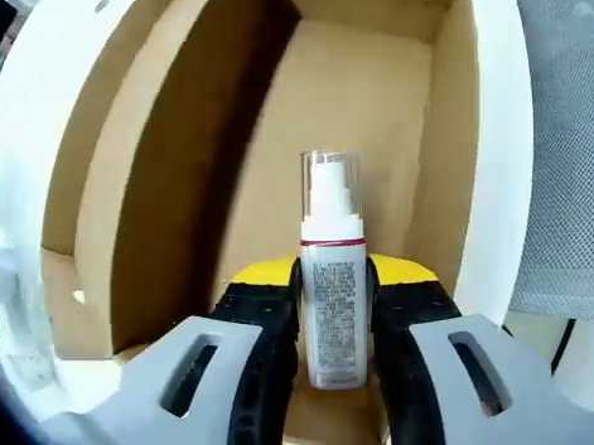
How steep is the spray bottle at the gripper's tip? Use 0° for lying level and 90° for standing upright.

2°.

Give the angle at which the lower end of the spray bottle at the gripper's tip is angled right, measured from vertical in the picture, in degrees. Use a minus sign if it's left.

3

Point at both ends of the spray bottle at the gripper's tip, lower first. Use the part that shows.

(339,388) and (326,151)

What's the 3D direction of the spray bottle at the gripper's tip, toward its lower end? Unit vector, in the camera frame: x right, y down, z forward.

(0.03, 1.00, -0.02)

